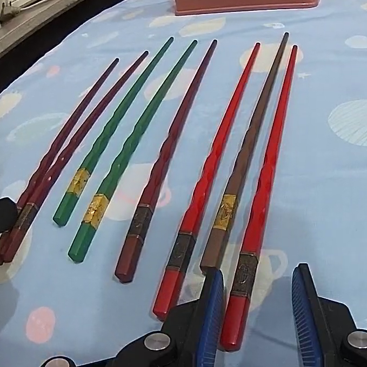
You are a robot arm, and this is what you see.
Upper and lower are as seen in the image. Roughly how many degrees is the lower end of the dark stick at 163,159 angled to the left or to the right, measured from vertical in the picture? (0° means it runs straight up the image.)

21° left.

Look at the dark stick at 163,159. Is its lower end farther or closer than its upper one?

Closer.

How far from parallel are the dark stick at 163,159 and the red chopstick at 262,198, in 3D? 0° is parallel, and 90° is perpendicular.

6°.

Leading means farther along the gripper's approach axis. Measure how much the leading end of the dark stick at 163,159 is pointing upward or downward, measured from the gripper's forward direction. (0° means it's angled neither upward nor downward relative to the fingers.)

34° up.

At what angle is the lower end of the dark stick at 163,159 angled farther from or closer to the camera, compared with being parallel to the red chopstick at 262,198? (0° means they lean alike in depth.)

4° closer.

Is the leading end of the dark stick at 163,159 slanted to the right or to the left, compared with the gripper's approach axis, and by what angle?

5° right.

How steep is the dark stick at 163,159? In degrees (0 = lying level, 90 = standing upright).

1°.

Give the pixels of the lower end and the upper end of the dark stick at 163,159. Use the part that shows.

121,282 and 216,39

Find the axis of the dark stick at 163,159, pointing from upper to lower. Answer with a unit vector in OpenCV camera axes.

x=-0.22, y=0.73, z=-0.65

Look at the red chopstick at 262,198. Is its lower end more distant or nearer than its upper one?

Nearer.

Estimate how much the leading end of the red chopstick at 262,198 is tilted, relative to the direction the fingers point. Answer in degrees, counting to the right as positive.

12

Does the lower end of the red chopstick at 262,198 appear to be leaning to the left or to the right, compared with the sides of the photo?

Left.

